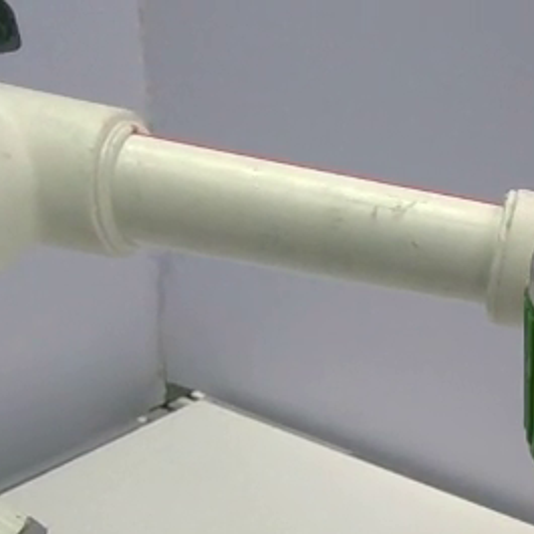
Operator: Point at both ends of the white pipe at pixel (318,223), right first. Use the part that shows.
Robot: (496,255) and (111,185)
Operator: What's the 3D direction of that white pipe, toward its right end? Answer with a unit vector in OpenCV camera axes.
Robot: x=0.94, y=0.13, z=-0.31
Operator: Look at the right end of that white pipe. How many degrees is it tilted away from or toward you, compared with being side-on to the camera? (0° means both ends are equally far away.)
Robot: 16° toward
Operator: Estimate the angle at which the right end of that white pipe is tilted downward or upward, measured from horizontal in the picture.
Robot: 10° down
